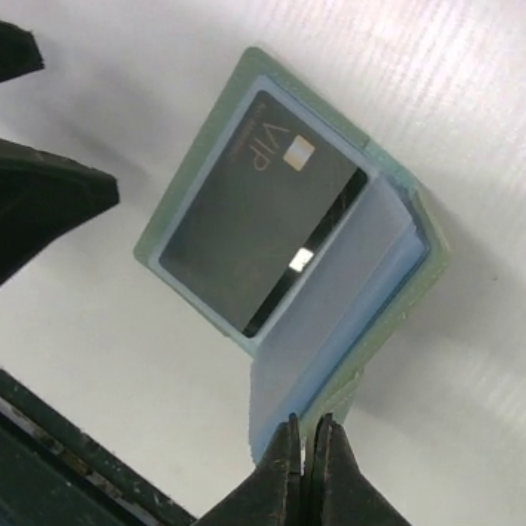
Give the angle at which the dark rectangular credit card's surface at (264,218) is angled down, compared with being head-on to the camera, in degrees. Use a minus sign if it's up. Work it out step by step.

Normal (right, down, forward): [-0.48, 0.10, -0.87]
Result: 2

